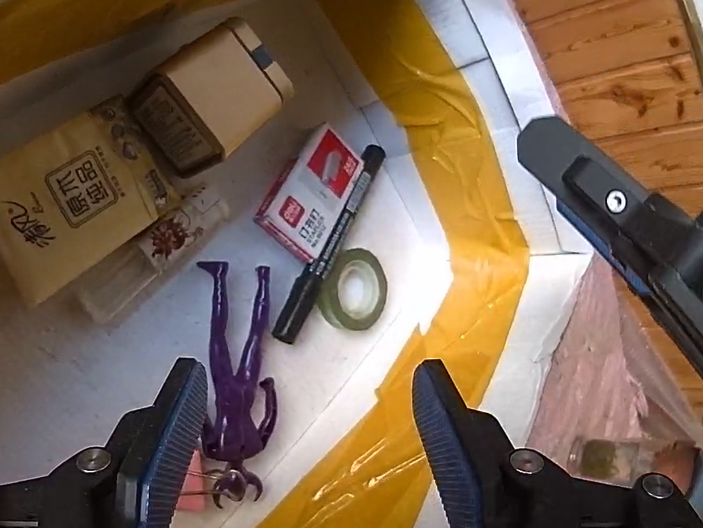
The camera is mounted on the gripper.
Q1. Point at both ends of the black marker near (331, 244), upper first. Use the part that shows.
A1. (383, 148) and (279, 340)

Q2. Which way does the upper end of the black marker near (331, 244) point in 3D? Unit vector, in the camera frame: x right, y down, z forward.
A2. [0.41, -0.81, 0.43]

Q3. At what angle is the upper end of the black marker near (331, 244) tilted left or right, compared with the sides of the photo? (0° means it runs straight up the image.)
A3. 28° right

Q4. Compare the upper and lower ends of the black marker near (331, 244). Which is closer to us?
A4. lower

